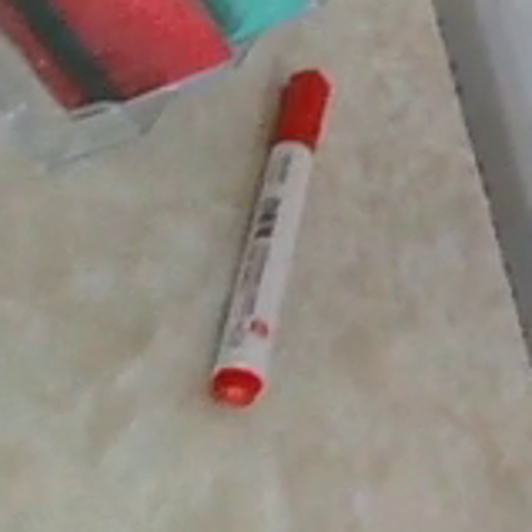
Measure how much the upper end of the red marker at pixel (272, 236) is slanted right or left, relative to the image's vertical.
Right by 14 deg
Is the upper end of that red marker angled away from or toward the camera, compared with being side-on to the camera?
Away
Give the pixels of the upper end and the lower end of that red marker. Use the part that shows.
(314, 69) and (230, 406)
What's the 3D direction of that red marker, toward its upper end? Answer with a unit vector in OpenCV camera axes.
x=0.18, y=-0.79, z=0.59
